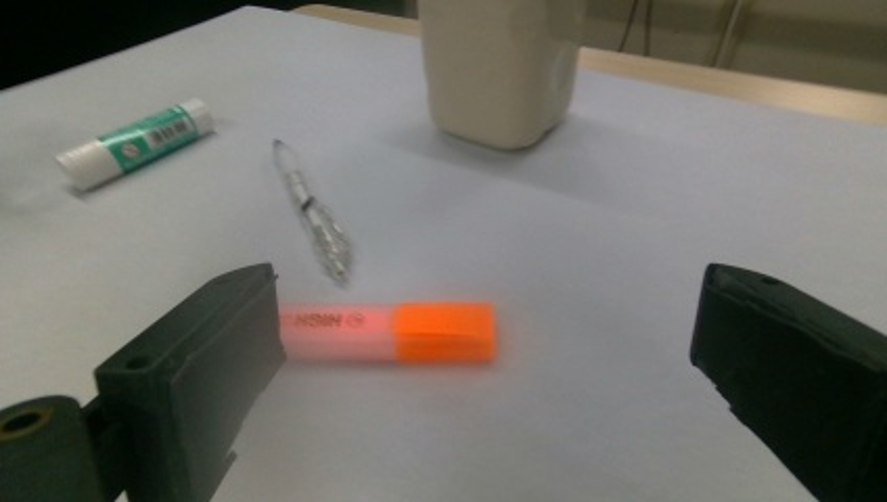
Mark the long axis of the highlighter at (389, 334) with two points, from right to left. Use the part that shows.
(495, 331) and (279, 336)

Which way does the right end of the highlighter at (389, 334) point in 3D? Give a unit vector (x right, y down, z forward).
(1.00, -0.03, -0.05)

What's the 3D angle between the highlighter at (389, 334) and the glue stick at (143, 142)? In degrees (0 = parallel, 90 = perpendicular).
53°.

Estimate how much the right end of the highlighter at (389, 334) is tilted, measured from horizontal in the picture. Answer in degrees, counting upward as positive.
1

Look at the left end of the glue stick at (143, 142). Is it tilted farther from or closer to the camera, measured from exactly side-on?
Closer to the camera.

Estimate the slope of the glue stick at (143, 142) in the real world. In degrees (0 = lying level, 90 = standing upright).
1°.

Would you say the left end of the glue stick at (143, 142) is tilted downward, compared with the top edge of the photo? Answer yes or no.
Yes.

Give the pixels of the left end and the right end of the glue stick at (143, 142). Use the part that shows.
(70, 176) and (208, 110)

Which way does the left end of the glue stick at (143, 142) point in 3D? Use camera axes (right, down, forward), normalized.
(-0.61, 0.59, -0.54)

